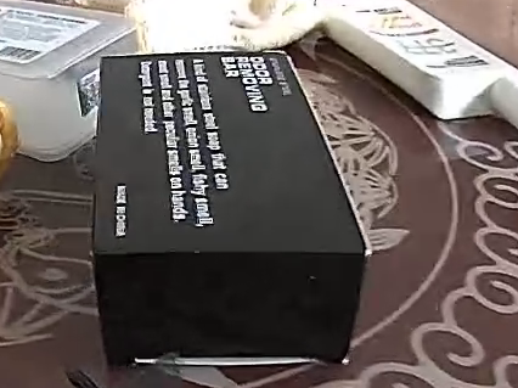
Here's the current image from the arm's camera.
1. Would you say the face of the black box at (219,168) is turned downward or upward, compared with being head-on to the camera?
Up.
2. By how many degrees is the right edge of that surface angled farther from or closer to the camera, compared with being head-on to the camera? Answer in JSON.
{"direction": "farther", "degrees": 2}
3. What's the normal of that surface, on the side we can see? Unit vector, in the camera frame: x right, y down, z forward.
(0.06, -0.82, -0.56)
